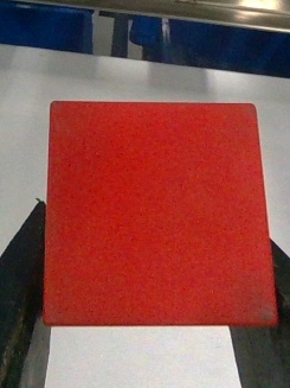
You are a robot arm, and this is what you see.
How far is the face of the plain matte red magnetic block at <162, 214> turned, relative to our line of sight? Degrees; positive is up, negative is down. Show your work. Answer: Normal (right, down, forward): x=0.10, y=-0.15, z=-0.98
Result: 7
